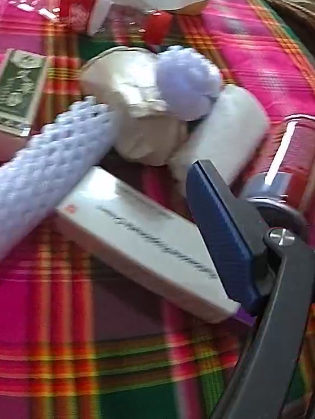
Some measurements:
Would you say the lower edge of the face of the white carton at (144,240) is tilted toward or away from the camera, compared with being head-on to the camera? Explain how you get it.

Normal (right, down, forward): (0.30, -0.45, -0.84)
Result: toward

